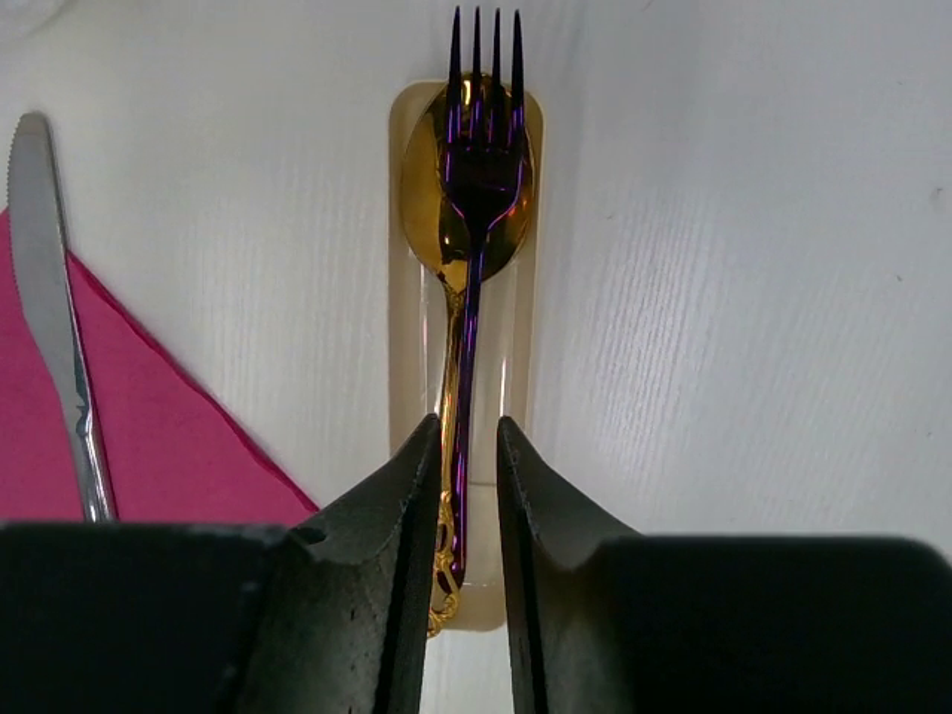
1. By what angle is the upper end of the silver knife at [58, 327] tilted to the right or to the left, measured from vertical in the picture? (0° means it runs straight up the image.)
Left by 13 degrees.
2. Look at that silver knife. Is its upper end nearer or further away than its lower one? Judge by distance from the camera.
Nearer.
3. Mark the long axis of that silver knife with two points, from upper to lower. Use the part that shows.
[9, 111] and [101, 522]
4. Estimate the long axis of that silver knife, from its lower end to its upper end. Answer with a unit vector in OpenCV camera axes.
(0.01, -0.95, -0.31)
